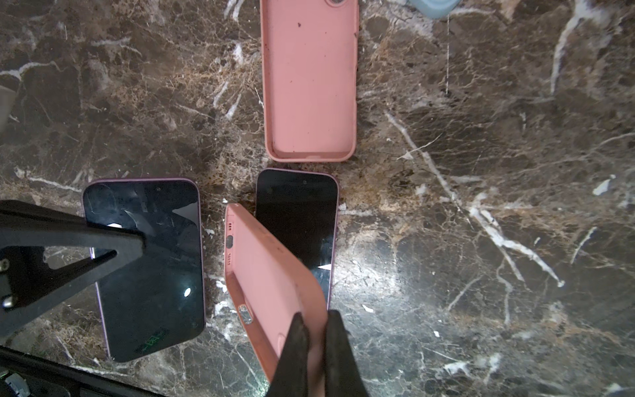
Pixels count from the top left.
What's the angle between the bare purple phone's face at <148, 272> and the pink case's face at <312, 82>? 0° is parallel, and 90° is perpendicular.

41°

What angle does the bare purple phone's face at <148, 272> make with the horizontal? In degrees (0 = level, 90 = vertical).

40°

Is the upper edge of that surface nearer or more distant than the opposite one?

Nearer

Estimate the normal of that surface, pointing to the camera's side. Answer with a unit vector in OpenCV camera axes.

[0.47, 0.25, -0.85]

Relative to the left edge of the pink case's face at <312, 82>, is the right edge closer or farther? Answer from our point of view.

Closer

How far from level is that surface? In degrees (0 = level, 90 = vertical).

1°

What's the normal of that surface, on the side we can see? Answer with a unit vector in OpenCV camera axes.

[-0.21, 0.15, -0.97]

